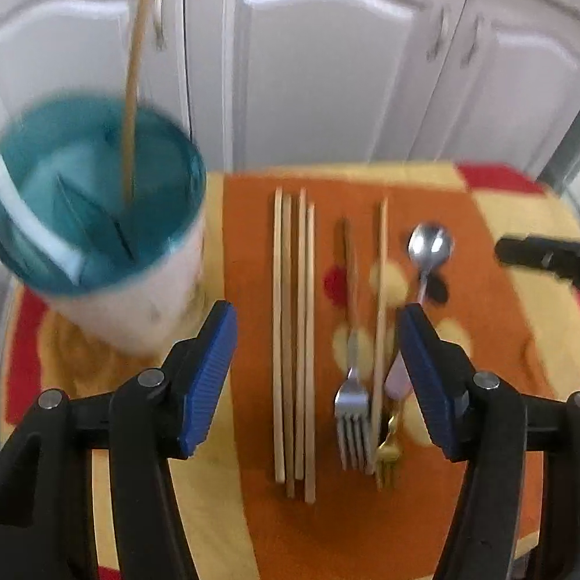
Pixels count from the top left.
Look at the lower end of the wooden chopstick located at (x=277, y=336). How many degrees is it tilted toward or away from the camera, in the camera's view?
toward the camera by 24°
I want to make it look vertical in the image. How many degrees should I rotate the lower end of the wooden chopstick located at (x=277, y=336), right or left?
0°
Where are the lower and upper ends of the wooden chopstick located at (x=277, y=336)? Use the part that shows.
(x=280, y=483) and (x=278, y=187)
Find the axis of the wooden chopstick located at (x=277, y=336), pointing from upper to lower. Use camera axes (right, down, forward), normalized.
x=0.01, y=0.88, z=-0.47
